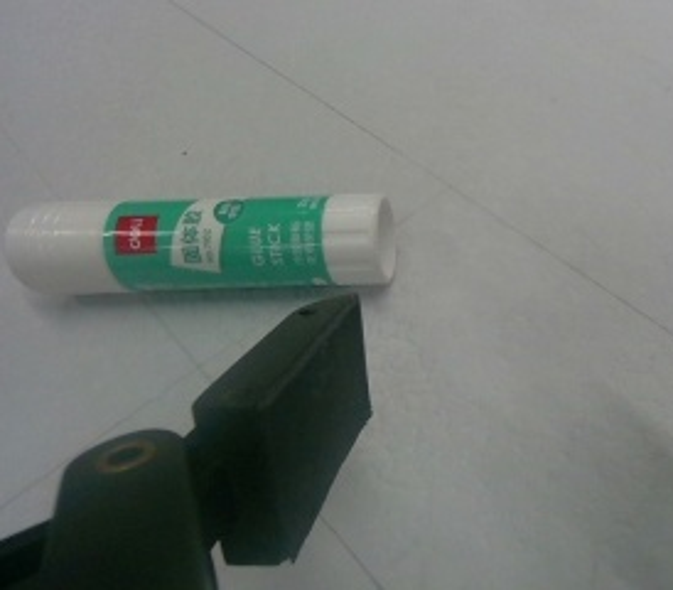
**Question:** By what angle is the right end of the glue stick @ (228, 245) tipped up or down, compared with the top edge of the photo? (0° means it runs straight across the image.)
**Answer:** 2 degrees up.

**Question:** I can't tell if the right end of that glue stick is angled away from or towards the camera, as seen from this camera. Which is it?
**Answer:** Towards.

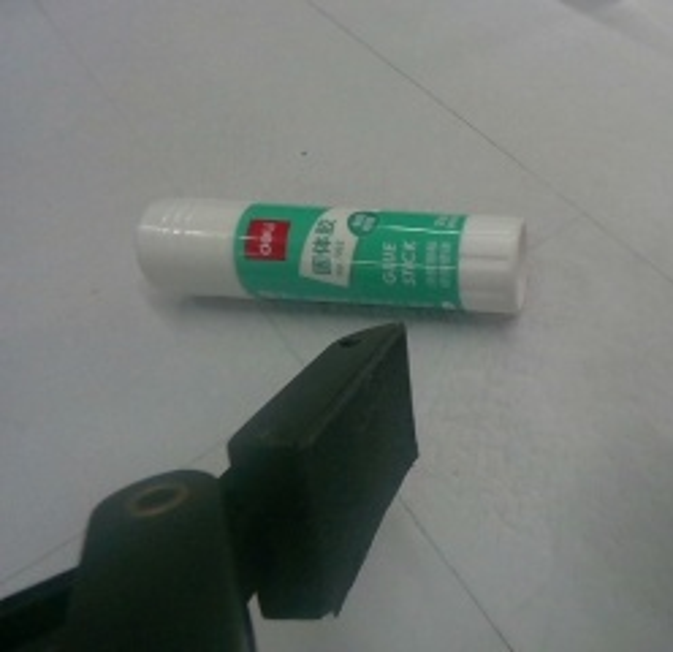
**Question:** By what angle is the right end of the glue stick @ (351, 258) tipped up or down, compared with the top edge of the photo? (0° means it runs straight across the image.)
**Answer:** 3 degrees down.

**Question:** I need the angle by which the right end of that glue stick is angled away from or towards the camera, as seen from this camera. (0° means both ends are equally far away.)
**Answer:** 24 degrees towards.

